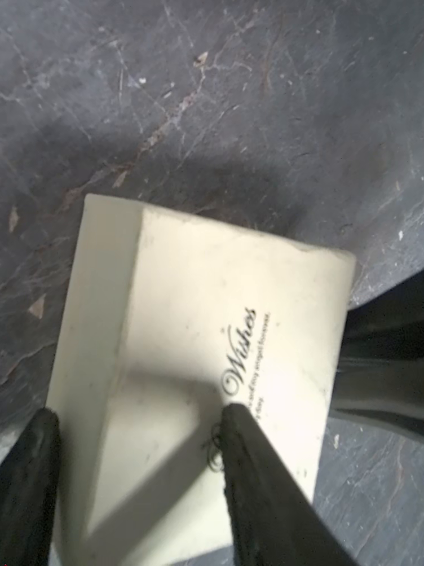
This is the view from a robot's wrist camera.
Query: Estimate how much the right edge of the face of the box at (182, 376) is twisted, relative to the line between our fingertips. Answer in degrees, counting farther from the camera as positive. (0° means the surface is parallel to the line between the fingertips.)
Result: 29
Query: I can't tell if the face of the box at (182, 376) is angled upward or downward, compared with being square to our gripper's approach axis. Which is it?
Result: Up
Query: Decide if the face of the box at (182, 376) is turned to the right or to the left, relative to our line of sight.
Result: Right
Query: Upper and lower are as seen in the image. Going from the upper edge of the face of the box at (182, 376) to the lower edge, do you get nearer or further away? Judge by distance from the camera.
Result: Further away
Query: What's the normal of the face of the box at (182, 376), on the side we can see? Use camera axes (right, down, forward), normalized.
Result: (0.65, 0.20, -0.74)
